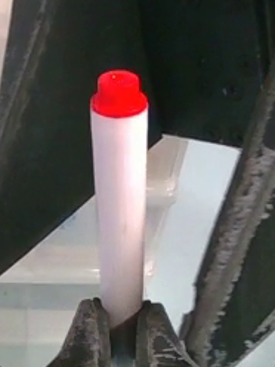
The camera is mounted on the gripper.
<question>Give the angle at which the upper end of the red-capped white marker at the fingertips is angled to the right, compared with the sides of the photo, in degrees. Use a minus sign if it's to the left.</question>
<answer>-2</answer>
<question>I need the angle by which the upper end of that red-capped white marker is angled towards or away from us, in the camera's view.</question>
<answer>towards by 36°</answer>
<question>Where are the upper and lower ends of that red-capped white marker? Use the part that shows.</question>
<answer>(116, 71) and (124, 339)</answer>
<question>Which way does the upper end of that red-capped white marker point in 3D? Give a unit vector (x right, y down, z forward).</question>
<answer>(-0.01, -0.85, -0.53)</answer>
